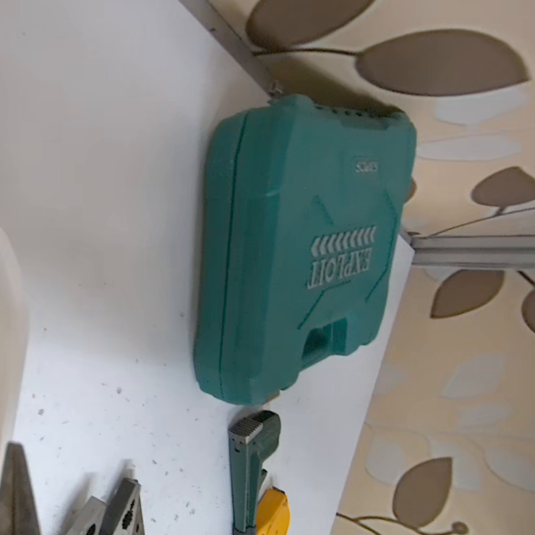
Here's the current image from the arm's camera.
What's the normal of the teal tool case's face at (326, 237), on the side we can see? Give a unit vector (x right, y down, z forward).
(0.89, 0.10, -0.44)
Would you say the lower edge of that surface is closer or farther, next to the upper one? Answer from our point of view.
Farther.
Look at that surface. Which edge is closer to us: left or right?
The left edge.
